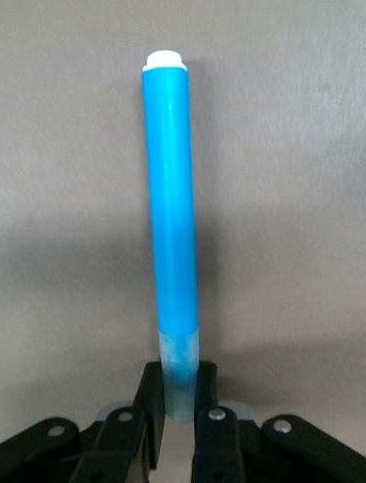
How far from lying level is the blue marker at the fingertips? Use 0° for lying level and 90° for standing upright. 5 degrees
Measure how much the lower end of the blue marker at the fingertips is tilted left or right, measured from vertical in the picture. right by 3 degrees
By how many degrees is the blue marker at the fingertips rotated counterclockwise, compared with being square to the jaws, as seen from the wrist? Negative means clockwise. 1
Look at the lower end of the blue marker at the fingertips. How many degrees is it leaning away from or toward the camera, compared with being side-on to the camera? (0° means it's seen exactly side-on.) away by 17 degrees
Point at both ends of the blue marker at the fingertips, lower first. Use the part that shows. x=182, y=421 and x=165, y=50
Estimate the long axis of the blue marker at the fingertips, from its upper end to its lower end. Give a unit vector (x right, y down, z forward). (0.04, 0.97, 0.25)
